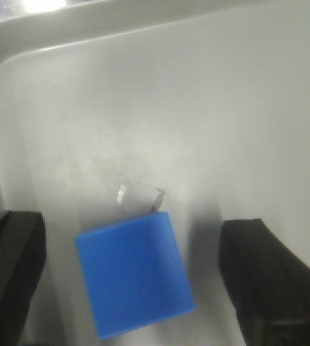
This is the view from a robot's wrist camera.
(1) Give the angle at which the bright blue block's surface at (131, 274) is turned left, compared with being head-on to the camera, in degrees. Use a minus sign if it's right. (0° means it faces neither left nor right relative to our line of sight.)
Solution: -5
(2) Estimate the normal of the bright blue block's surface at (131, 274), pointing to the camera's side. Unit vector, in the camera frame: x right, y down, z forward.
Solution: x=0.15, y=-0.15, z=-0.98
